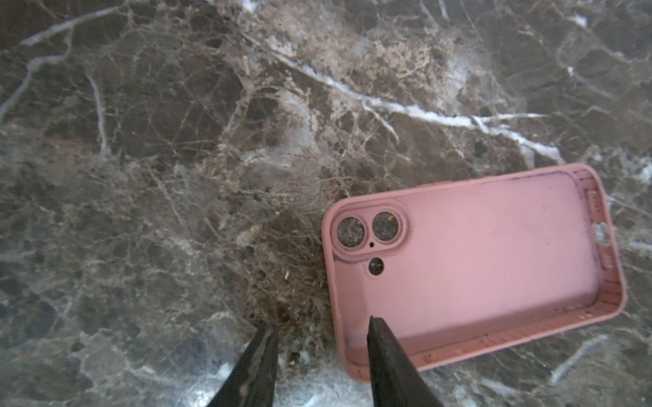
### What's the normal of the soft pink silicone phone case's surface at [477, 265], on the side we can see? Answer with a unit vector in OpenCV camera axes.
x=0.13, y=-0.08, z=-0.99

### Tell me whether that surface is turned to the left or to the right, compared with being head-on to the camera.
right

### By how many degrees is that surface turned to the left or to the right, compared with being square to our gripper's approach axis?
7° right

